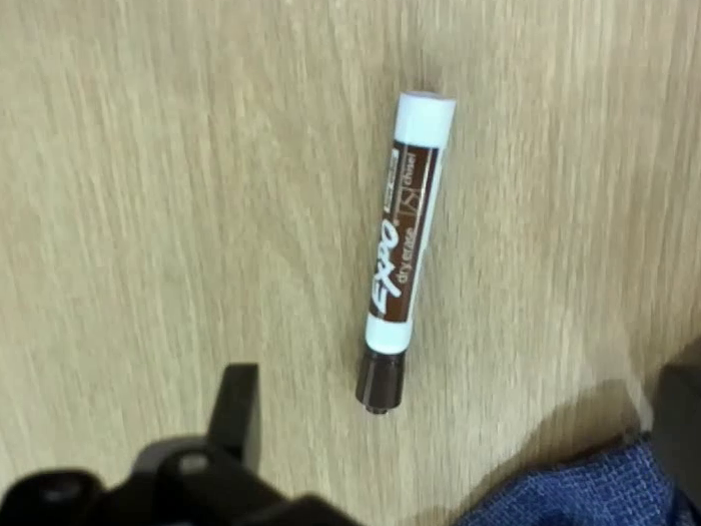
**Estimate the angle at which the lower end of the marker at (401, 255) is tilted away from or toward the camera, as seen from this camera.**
18 degrees away

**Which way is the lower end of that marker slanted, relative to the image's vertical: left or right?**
Left

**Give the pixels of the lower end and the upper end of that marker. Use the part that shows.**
(373, 412) and (430, 92)

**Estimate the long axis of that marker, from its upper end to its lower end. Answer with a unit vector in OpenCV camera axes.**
(-0.14, 0.94, 0.32)

